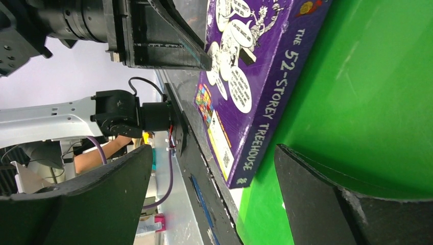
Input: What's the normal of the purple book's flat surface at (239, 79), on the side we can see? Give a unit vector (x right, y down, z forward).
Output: [-0.93, 0.02, -0.36]
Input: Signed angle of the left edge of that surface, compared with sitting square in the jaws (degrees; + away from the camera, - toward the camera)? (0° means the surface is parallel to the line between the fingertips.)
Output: 69
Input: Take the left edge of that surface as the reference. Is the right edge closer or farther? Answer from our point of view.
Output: closer
